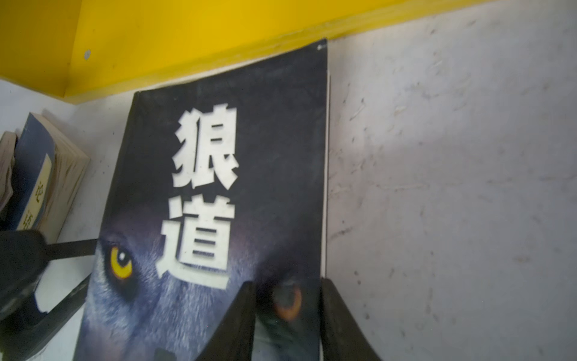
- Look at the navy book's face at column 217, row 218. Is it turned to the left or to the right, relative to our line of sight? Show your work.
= Normal (right, down, forward): [-0.30, -0.16, -0.94]
Result: Left.
